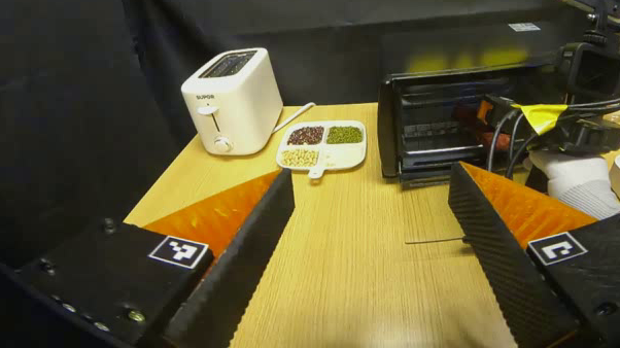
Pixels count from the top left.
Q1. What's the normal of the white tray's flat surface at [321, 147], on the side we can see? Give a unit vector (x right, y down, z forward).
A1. [-0.16, -0.70, -0.70]

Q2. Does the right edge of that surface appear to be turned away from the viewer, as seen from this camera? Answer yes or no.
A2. no

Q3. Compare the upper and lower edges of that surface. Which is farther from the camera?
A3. upper

